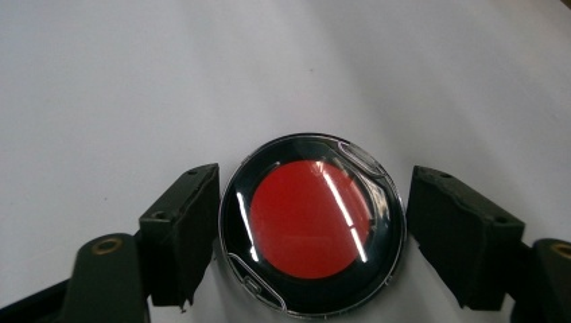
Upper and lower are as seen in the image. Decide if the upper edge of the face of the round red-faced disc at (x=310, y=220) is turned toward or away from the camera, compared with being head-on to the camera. Away.
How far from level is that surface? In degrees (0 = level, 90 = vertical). 2°.
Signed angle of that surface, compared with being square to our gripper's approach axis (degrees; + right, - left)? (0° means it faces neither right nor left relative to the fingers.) -1
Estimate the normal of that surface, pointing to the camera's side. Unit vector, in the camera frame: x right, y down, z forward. [0.00, -0.35, -0.94]
